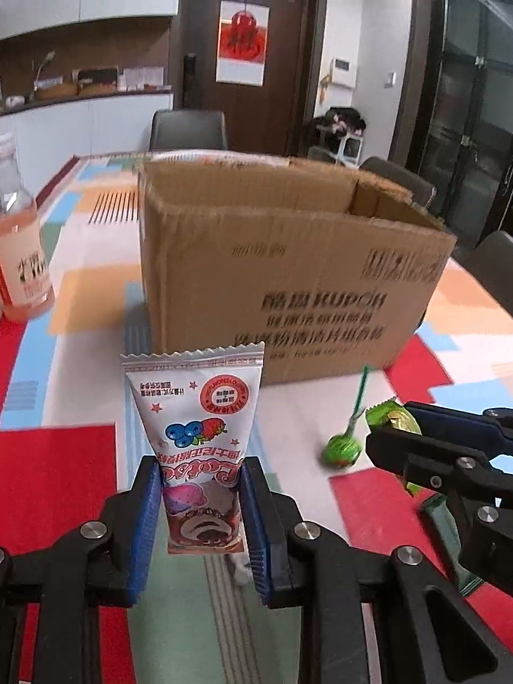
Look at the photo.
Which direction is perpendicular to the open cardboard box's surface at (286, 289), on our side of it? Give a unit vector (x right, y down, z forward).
x=0.30, y=0.67, z=-0.68
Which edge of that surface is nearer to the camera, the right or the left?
Left
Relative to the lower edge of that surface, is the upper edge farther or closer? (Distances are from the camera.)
Closer
